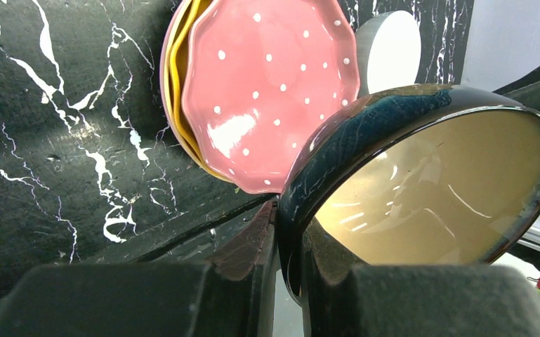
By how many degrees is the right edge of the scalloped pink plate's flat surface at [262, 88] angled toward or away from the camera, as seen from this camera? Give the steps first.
Normal (right, down, forward): (0.59, 0.25, -0.77)
Result: away by 35 degrees

